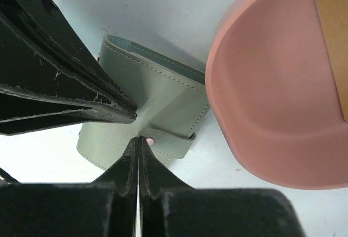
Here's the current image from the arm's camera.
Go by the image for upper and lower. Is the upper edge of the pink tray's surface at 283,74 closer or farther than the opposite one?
closer
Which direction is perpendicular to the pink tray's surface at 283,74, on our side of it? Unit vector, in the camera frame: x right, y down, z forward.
x=-0.18, y=0.47, z=-0.86
